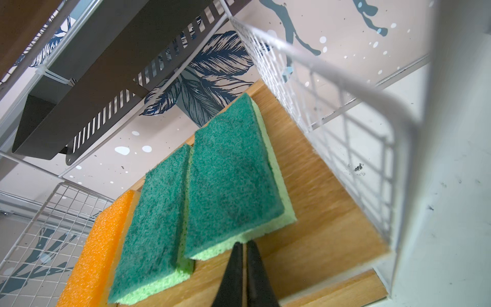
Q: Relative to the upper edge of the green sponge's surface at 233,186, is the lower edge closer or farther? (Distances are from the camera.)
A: Closer.
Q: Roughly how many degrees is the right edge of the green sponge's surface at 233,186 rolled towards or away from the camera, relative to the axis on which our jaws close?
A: Towards by 33 degrees.
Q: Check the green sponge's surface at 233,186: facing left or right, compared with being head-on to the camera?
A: Left.
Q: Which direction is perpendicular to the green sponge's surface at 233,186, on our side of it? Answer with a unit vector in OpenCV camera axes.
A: (-0.54, -0.52, -0.66)
